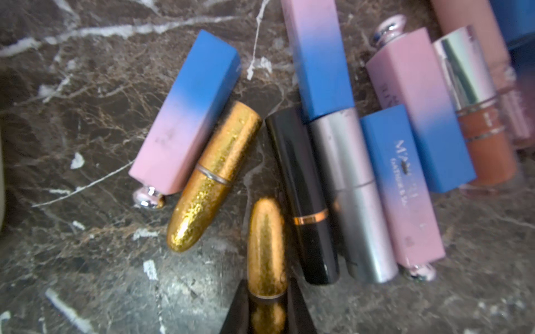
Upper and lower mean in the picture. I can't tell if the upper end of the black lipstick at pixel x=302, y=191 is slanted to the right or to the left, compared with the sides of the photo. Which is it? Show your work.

Ends: upper x=283, y=109; lower x=324, y=285
Result: Left

